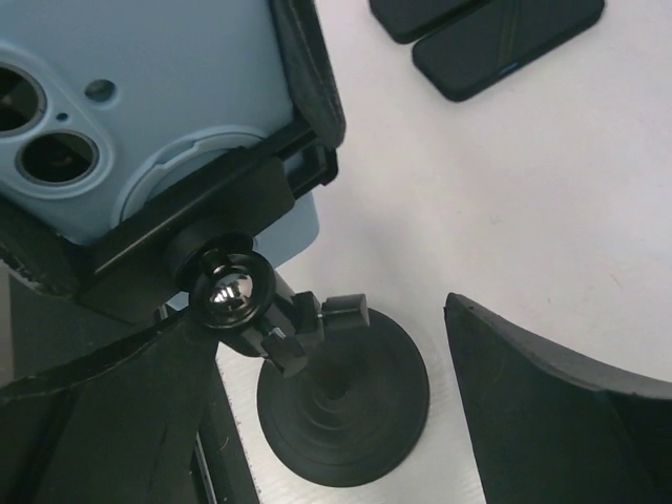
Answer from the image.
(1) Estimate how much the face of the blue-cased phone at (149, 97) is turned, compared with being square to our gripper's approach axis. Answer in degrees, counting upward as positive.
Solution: -5
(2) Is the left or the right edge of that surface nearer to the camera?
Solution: the left edge
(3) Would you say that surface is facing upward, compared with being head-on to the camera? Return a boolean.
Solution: false
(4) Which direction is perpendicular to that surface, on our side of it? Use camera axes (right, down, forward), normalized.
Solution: [0.57, 0.66, -0.48]
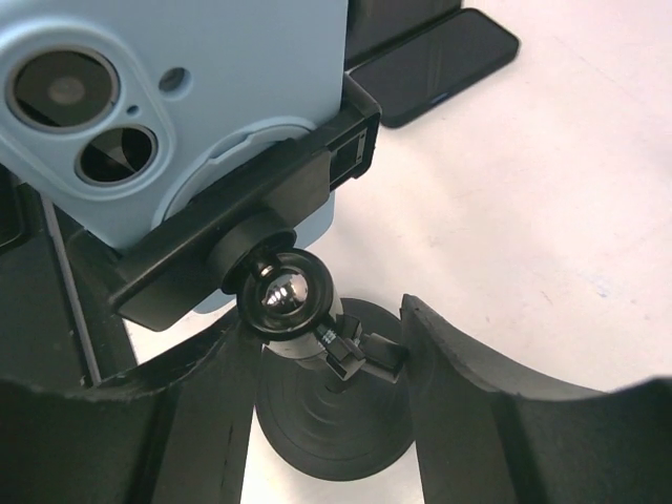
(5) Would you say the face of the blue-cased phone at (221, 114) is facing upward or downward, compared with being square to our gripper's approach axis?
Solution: downward
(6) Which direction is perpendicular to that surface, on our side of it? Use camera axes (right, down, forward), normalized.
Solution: [0.66, 0.65, -0.37]
